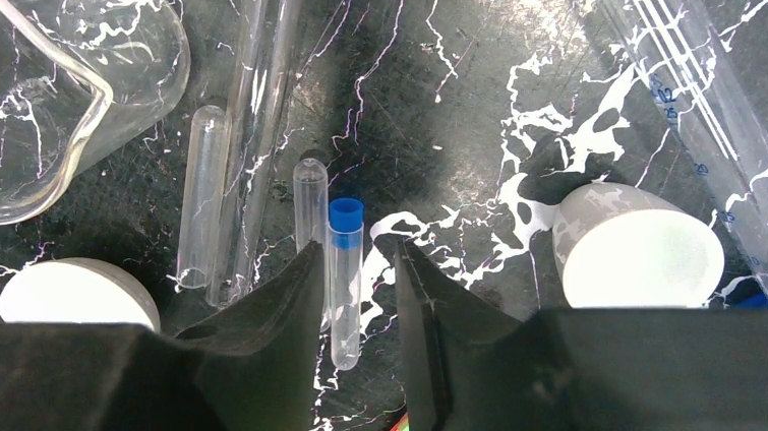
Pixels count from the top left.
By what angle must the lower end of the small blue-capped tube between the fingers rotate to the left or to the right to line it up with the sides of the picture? turn it right by 1°
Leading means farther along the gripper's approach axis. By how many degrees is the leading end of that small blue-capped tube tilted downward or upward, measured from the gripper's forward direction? up by 70°
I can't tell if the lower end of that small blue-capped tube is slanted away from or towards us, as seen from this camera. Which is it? away
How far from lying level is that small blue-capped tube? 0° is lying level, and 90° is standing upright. 3°
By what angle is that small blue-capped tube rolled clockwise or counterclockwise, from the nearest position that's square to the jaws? CW by 2°
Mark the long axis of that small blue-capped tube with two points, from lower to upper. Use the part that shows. (343, 370) and (346, 197)
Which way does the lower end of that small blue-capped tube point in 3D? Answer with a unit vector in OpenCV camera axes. [-0.06, 0.84, 0.55]
